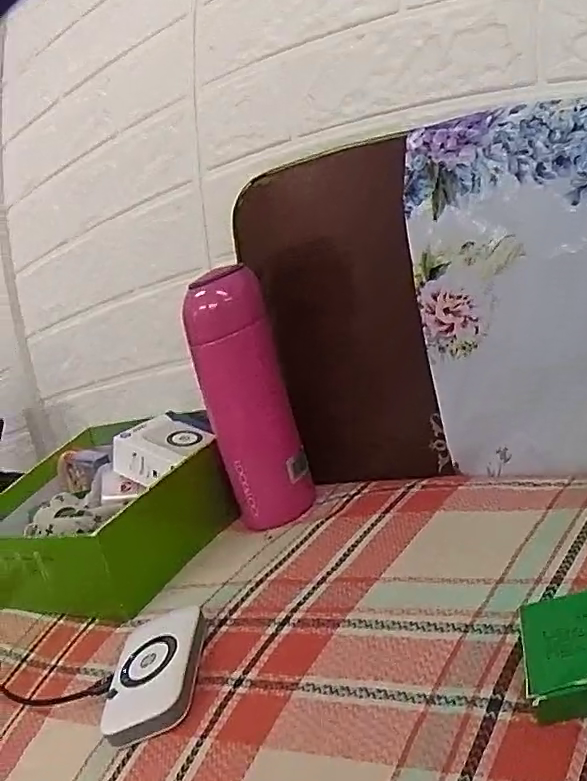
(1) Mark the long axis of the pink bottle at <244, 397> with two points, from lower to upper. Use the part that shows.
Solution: <284, 524> and <216, 268>
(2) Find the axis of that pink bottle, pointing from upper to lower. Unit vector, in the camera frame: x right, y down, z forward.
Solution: (0.29, 0.92, 0.25)
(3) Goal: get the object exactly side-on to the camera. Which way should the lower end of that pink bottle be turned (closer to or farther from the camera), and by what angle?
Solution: Turn it closer to the camera by 14°
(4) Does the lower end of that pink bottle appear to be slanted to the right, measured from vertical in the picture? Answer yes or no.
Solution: Yes
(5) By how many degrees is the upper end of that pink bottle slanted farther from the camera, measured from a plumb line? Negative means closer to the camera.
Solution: 0
